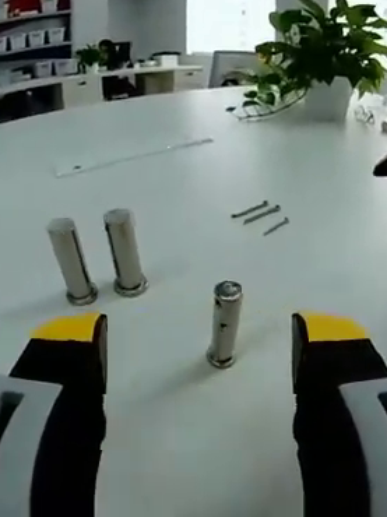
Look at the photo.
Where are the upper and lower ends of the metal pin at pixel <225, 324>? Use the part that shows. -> <229, 281> and <219, 368>
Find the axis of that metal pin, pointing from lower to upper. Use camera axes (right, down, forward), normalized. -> [0.00, -0.77, -0.63]
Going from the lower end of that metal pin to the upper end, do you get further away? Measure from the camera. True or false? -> False
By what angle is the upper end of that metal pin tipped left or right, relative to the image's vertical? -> 7 deg right
